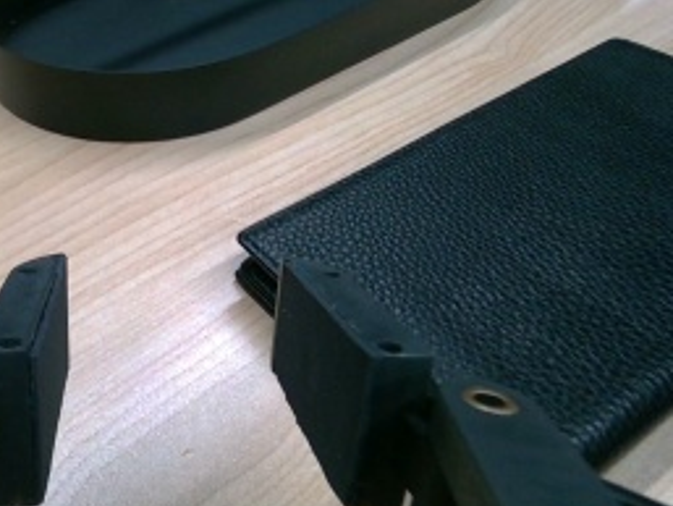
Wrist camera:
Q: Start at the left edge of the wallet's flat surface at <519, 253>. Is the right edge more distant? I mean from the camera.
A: yes
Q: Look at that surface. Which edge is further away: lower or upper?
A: upper
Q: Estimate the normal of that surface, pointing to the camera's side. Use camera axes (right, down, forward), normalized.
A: (0.20, -0.68, -0.70)
